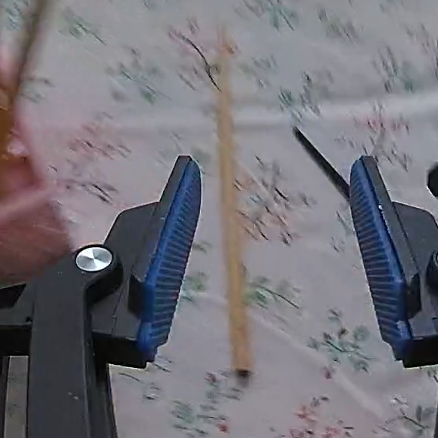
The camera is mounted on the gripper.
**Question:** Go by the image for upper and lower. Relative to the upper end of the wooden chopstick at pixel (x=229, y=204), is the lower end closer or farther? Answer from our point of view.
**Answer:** closer

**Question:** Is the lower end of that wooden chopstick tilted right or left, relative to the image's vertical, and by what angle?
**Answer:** 4 deg right

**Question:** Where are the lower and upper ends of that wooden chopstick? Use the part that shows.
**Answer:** (x=243, y=375) and (x=221, y=30)

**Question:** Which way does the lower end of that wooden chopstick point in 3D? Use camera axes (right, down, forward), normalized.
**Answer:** (0.04, 0.96, -0.28)

